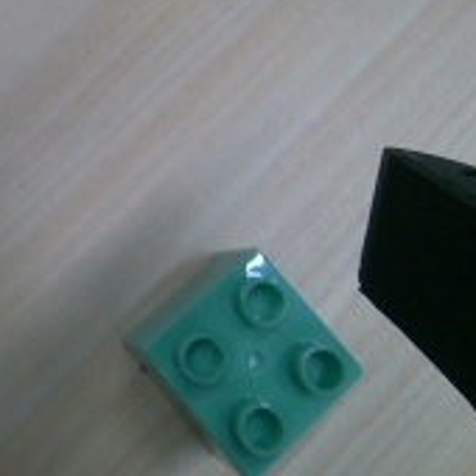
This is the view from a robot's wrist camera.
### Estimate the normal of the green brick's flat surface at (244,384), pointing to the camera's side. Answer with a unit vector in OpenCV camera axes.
(0.38, -0.06, -0.92)

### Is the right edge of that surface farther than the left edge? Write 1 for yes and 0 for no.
1

